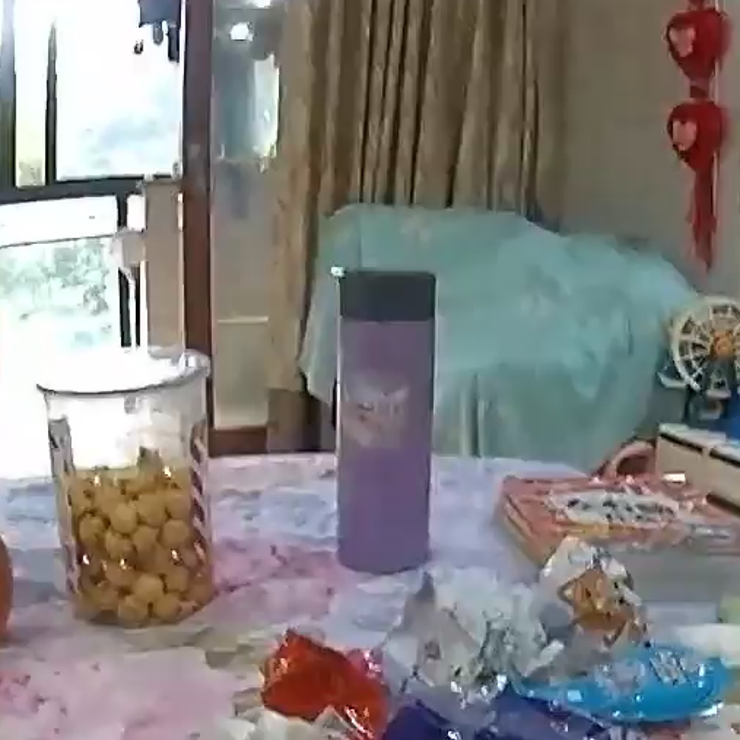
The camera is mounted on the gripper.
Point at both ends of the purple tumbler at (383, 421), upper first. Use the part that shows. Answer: (386, 271) and (381, 573)
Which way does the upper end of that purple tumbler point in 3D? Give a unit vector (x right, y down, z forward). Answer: x=0.01, y=-1.00, z=-0.07
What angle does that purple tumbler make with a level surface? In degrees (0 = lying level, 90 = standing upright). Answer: 85 degrees
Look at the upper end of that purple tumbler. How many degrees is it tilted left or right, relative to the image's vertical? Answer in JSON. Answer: {"direction": "right", "degrees": 1}
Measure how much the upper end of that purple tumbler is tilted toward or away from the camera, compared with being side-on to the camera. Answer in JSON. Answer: {"direction": "toward", "degrees": 7}
